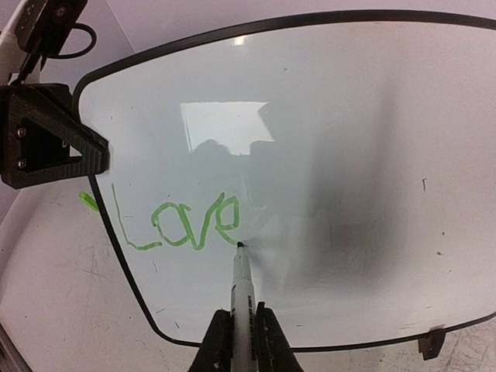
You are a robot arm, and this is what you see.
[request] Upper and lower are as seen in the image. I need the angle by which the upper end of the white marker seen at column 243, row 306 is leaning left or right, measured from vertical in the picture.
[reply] 2° left
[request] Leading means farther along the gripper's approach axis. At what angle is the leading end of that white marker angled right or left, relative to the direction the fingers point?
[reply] 1° left
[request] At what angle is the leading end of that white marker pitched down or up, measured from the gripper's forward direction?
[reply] 14° down
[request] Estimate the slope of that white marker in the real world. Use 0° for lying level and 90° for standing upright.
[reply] 41°
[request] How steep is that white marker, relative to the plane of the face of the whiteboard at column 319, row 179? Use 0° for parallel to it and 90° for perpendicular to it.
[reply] 74°
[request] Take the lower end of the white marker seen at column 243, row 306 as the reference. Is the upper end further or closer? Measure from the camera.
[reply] further
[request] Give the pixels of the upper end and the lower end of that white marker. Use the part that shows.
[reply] column 241, row 242 and column 246, row 371
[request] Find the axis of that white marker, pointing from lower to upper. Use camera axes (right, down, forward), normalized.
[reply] [-0.04, -0.21, 0.98]
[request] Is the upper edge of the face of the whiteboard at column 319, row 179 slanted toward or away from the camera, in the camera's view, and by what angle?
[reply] 20° toward
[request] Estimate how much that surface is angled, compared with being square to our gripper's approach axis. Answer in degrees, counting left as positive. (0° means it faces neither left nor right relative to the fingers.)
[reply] 11
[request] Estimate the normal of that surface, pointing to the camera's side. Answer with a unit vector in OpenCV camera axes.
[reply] [-0.17, 0.37, -0.91]
